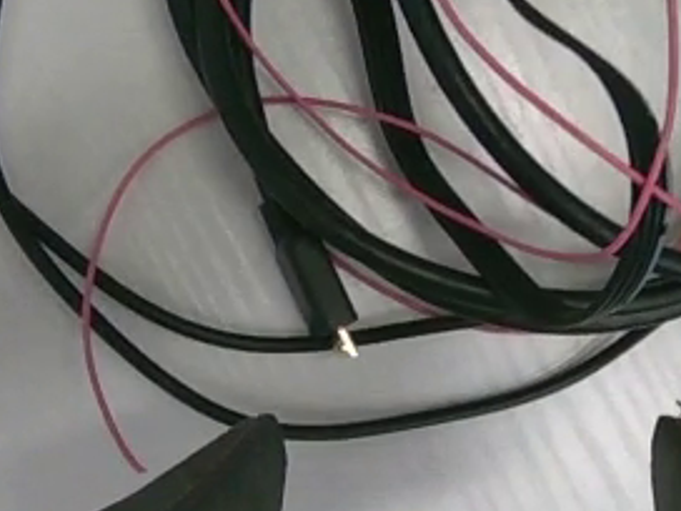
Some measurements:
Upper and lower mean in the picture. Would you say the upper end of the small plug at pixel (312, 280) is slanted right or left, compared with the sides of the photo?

left

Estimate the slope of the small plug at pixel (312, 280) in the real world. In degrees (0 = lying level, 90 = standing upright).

1 degree

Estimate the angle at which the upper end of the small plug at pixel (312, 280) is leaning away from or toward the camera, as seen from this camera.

6 degrees toward

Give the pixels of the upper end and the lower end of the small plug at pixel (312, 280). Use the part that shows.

(270, 200) and (353, 358)

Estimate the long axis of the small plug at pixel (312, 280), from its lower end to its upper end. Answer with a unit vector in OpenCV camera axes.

x=-0.45, y=-0.89, z=-0.09

